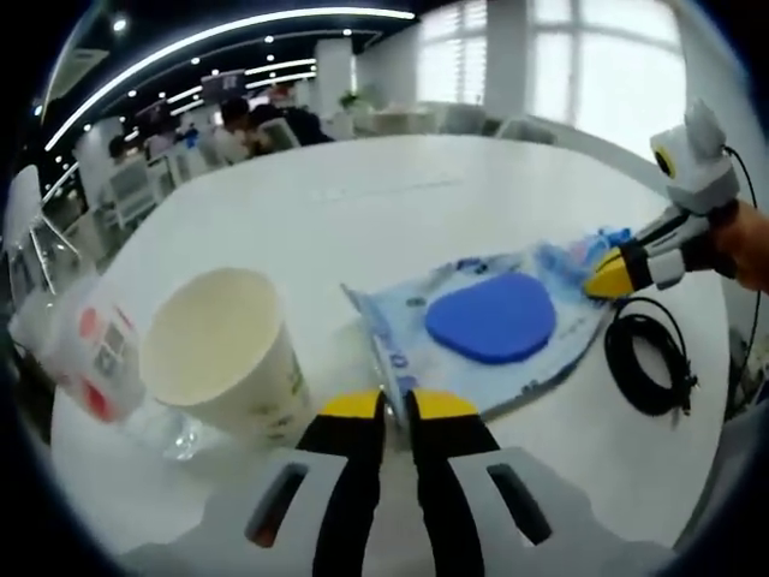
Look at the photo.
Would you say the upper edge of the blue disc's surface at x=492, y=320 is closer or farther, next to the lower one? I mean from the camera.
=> farther
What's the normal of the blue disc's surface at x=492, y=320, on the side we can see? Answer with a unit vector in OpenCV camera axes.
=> x=-0.05, y=-0.76, z=-0.64
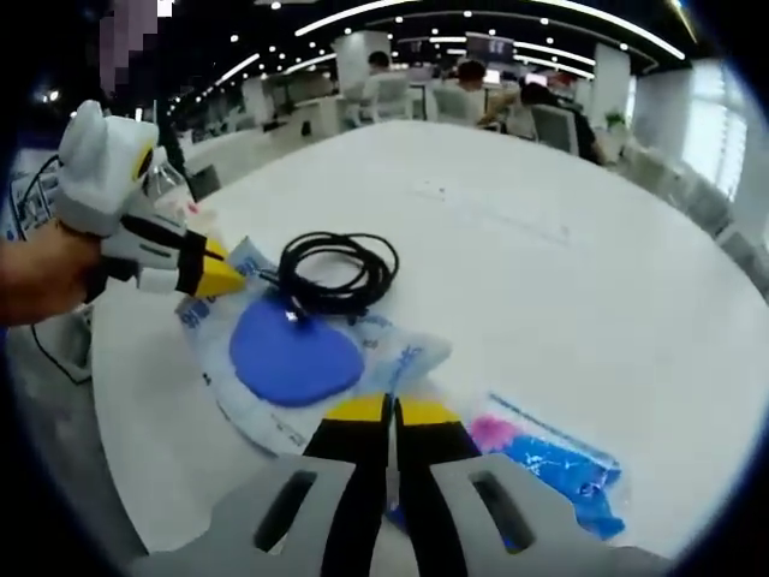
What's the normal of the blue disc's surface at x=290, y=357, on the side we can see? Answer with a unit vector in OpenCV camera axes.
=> x=-0.05, y=-0.67, z=-0.74
